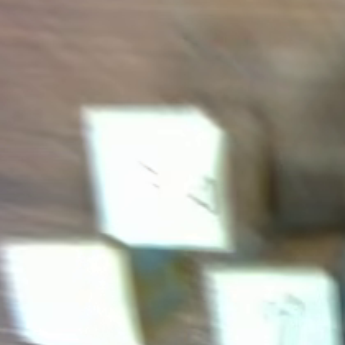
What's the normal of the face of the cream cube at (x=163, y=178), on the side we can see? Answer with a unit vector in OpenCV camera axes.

(-0.43, 0.18, -0.88)

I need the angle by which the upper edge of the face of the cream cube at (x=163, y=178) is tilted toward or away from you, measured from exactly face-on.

toward by 12°

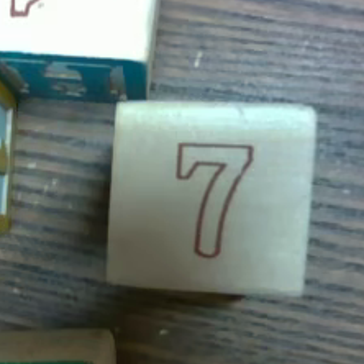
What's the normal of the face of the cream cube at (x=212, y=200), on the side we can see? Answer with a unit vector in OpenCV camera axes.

(0.07, -0.11, -0.99)

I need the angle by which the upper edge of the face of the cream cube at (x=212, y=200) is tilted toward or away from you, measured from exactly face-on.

away by 4°

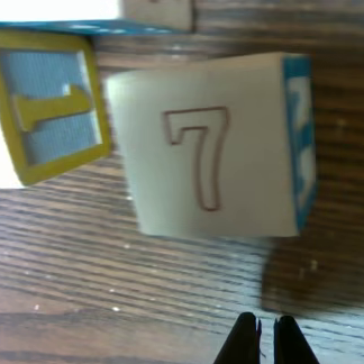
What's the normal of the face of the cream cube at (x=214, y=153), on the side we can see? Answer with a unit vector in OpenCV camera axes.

(-0.43, 0.30, -0.85)

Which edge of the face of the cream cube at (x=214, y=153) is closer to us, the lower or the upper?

upper

